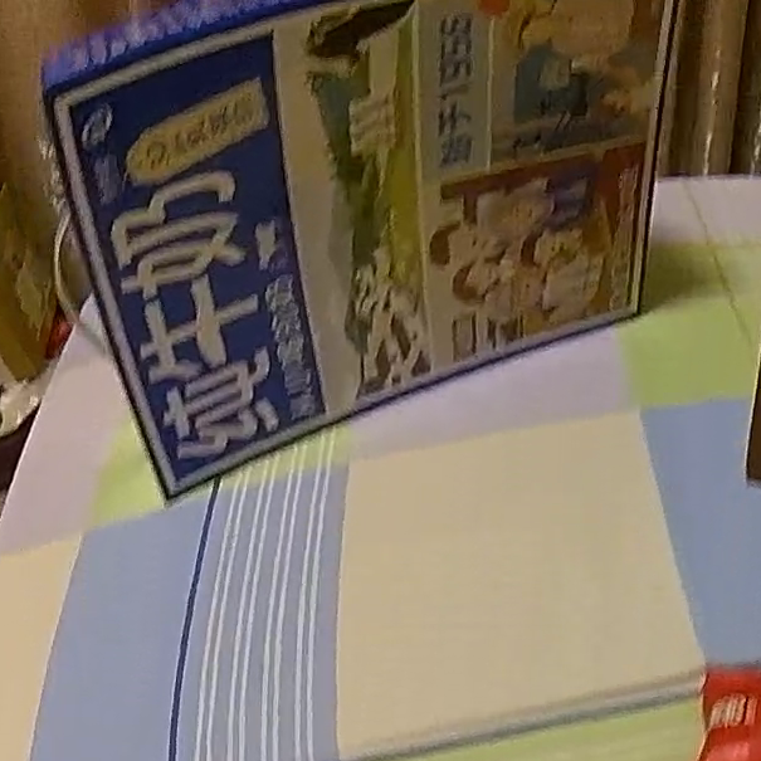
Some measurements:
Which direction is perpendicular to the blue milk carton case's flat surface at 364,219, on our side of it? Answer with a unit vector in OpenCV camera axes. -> (0.35, 0.49, -0.80)
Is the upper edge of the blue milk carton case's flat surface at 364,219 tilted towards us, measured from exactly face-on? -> Yes
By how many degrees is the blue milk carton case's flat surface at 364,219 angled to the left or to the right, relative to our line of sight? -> Right by 20 degrees
